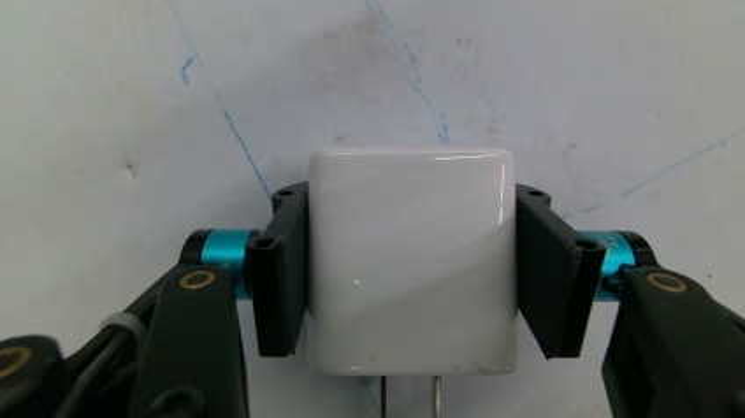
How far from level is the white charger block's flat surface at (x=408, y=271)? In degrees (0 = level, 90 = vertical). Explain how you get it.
Normal (right, down, forward): (-0.02, 0.01, -1.00)
Up: (-0.01, -0.08, -1.00)
Result: 5 degrees
